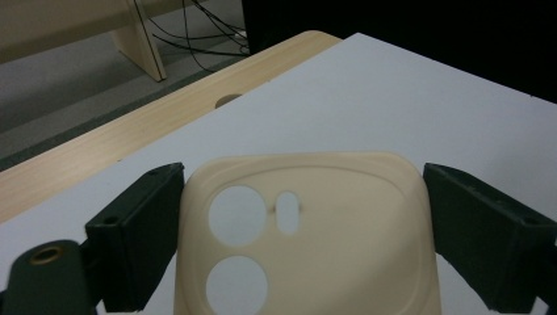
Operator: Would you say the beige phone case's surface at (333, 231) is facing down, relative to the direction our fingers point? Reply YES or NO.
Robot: NO
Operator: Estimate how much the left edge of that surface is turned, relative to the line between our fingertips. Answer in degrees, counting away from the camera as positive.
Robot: 3
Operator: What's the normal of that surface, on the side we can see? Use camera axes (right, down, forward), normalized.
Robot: x=-0.05, y=-0.15, z=-0.99
